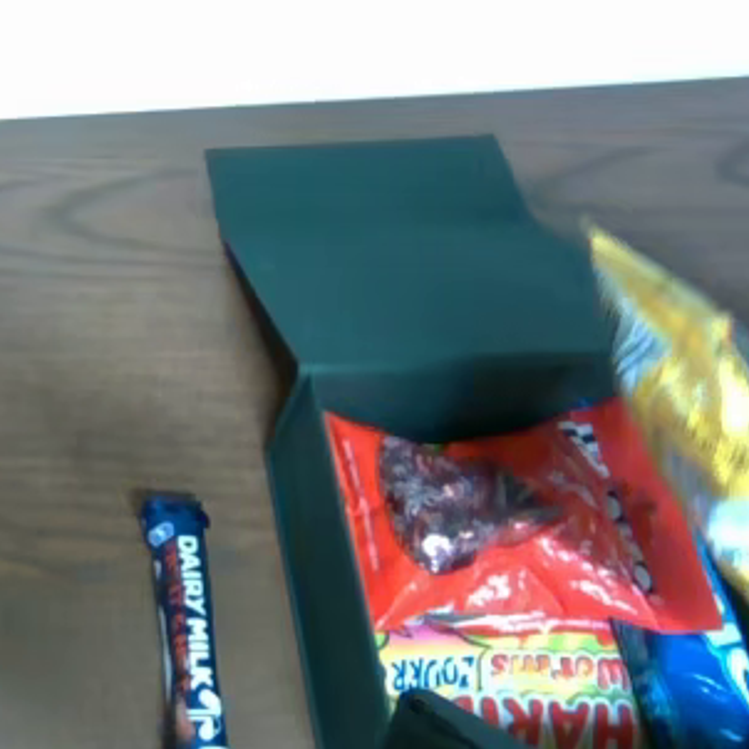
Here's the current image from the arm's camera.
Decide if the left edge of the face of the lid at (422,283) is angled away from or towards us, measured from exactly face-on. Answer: Towards
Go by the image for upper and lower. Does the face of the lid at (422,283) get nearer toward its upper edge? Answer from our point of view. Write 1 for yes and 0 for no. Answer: 0
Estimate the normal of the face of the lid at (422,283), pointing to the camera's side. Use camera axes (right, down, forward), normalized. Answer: x=0.17, y=-0.86, z=-0.48
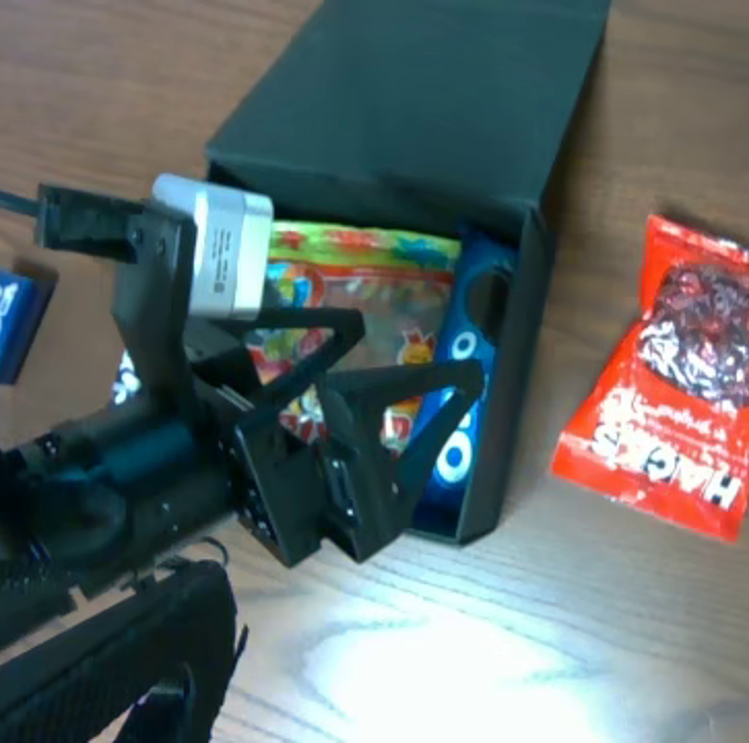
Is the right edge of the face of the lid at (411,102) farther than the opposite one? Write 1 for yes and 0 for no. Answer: 0
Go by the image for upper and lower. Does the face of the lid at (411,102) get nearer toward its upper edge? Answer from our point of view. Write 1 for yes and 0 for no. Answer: 0
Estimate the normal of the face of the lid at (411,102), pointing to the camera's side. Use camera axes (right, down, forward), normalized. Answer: x=-0.24, y=-0.55, z=-0.80
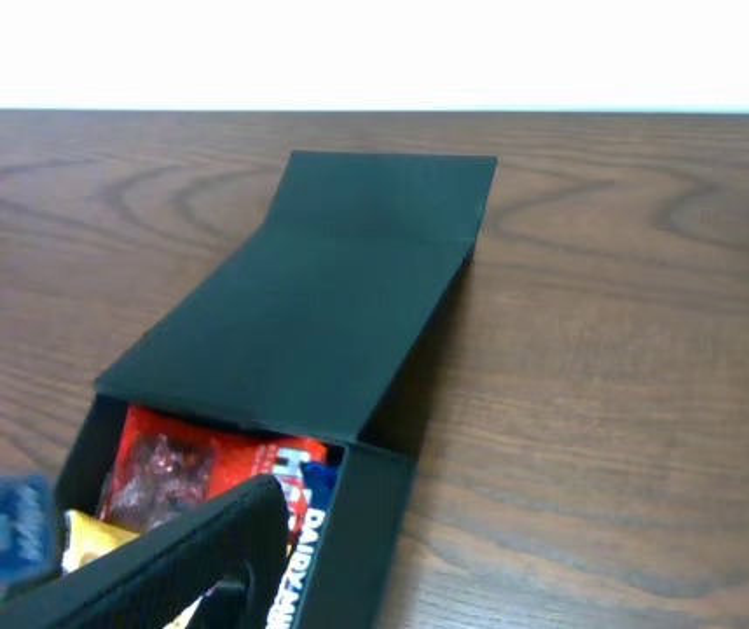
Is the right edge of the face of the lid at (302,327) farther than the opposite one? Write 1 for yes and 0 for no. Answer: 0
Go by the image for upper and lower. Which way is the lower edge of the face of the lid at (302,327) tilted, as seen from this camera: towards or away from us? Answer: Towards
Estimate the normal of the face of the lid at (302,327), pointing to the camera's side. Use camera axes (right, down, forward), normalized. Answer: x=-0.31, y=-0.72, z=-0.62
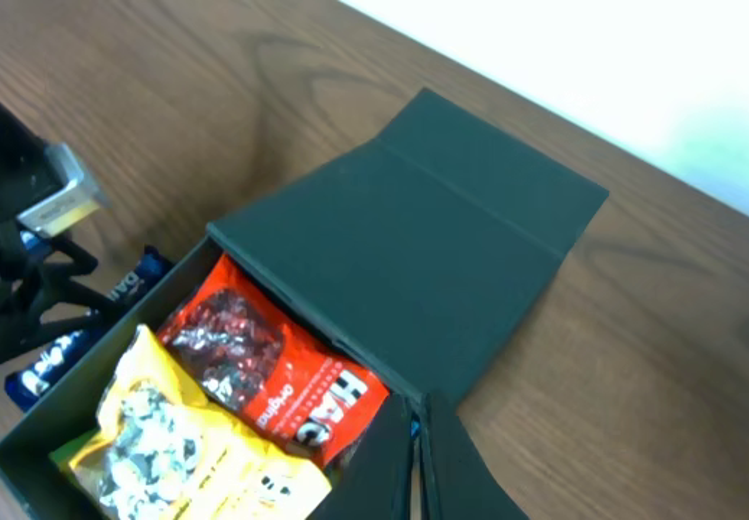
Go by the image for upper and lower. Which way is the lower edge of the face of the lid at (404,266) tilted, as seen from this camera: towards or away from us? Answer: Towards
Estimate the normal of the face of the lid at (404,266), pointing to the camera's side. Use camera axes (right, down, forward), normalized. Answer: x=0.17, y=-0.67, z=-0.72
